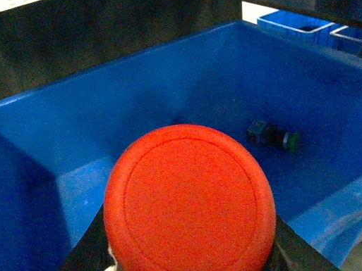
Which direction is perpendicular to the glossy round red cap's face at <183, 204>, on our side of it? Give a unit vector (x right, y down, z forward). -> (0.13, -0.31, -0.94)
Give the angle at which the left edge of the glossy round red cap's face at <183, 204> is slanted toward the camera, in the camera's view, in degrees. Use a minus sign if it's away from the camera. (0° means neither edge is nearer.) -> 8
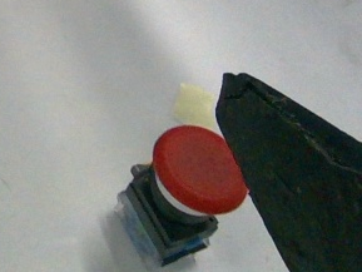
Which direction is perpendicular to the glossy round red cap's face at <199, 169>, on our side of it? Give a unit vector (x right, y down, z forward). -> (0.28, -0.52, -0.80)
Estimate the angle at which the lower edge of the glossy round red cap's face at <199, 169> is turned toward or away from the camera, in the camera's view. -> 30° toward
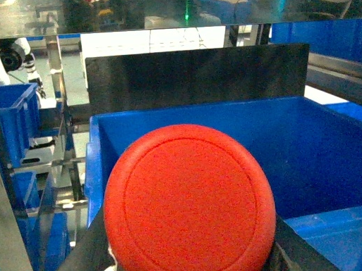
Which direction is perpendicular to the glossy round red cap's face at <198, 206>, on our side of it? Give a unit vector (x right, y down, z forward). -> (0.16, -0.15, -0.98)
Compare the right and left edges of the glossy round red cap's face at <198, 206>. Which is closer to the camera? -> left
